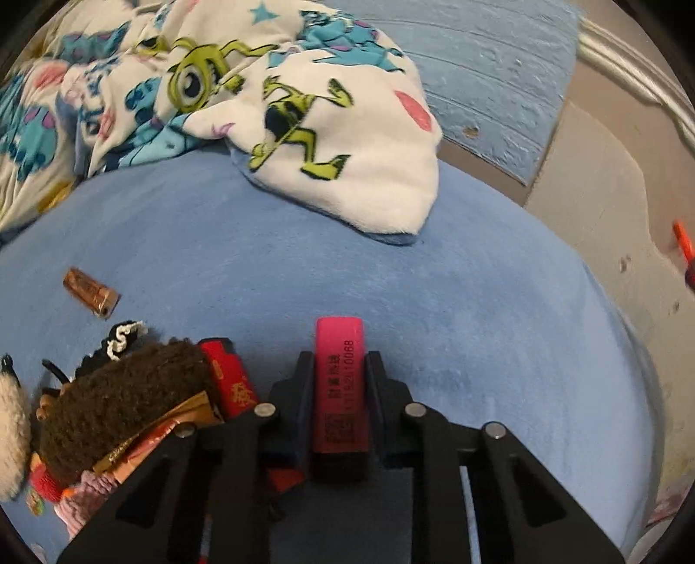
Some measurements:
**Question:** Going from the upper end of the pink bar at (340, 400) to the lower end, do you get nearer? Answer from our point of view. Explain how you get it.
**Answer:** Ends: lower (340, 482); upper (339, 316)
Axis, upper to lower (right, down, forward): (0.02, 0.77, -0.64)
Result: Yes.

